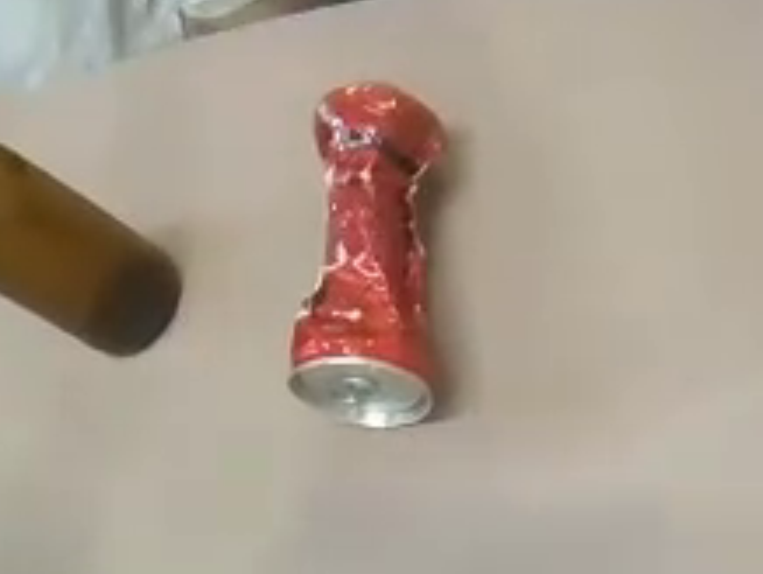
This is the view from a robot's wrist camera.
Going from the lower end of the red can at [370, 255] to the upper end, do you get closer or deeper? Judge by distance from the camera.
Deeper
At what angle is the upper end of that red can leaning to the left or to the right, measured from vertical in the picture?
To the right by 3°
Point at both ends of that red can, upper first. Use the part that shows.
[376, 84] and [360, 425]
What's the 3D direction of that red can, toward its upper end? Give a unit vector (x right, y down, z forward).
[0.06, -0.88, 0.46]
